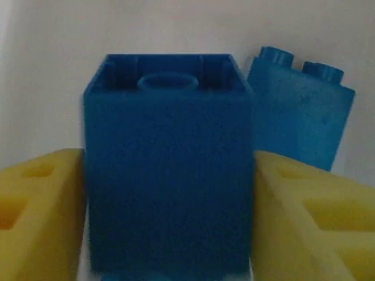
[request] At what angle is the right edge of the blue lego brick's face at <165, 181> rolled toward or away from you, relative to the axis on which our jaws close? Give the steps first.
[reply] Normal (right, down, forward): x=0.05, y=0.33, z=-0.94
Line between the fingertips: x=1.00, y=0.00, z=0.05
Result: 0°
